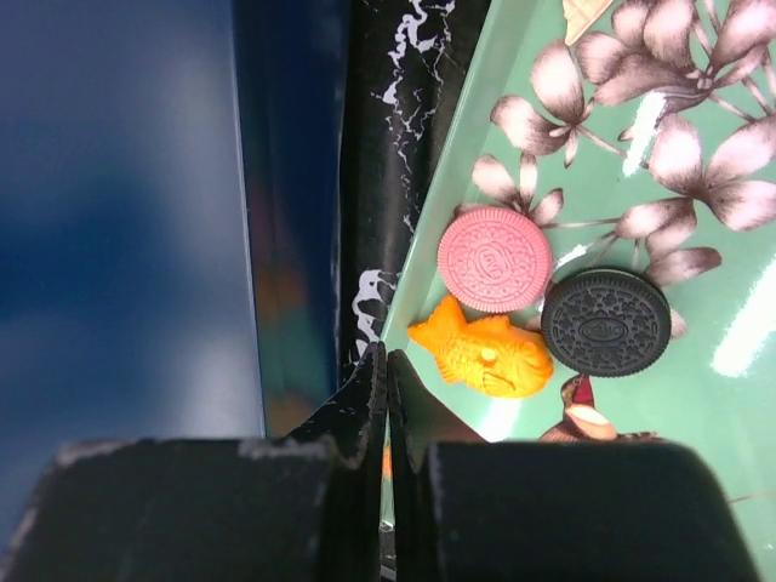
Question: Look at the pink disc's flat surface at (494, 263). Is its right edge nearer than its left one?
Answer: Yes

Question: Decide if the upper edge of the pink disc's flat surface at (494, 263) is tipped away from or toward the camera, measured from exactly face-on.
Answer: Toward

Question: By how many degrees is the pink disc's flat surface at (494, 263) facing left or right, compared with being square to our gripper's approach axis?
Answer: 22 degrees left

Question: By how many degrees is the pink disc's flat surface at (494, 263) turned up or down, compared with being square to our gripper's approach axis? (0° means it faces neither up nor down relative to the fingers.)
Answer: 23 degrees up

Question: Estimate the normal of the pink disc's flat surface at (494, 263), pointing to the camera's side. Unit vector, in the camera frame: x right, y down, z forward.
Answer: [-0.36, 0.42, -0.83]

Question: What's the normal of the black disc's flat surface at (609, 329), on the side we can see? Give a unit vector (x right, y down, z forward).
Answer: [-0.36, 0.41, -0.84]

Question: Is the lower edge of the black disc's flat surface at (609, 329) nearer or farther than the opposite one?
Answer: Farther

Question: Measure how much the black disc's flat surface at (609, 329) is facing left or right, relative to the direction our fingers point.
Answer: 22 degrees left

